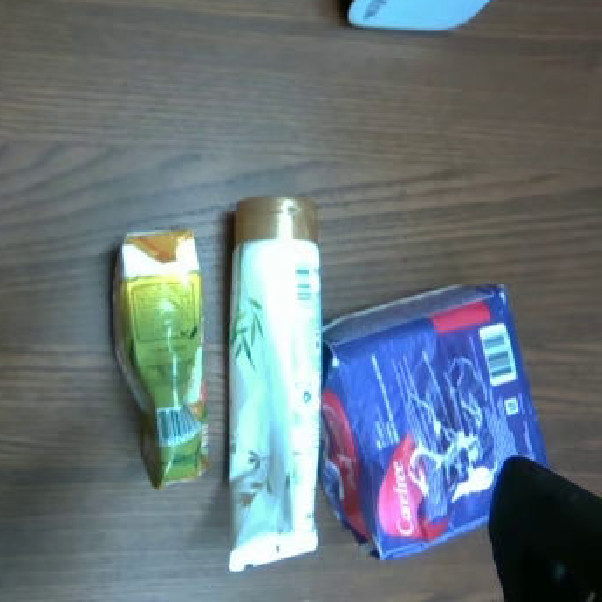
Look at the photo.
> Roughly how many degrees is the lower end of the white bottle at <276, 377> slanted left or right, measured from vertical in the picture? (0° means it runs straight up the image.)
1 degree right
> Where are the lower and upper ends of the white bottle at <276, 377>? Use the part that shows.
<278, 574> and <273, 197>
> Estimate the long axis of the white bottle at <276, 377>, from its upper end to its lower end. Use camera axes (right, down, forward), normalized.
[0.02, 1.00, -0.05]
